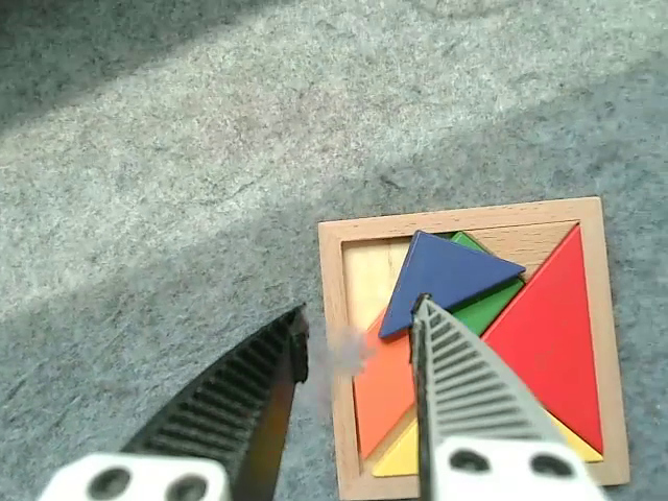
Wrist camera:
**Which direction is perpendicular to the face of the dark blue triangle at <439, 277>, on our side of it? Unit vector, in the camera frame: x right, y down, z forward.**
(-0.10, -0.11, -0.99)

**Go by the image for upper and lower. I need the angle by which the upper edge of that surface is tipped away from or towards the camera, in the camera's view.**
3 degrees away from the camera.

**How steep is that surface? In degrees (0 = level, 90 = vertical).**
3 degrees.

